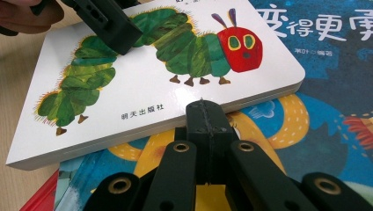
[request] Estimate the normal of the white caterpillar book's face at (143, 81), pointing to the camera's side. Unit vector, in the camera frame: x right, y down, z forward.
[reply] [-0.15, -0.52, -0.84]
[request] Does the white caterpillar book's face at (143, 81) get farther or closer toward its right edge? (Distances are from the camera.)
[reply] closer
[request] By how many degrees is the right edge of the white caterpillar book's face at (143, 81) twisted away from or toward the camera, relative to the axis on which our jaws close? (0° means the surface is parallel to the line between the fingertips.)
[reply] 9 degrees toward
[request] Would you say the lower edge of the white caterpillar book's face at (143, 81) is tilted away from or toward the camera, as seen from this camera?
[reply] toward
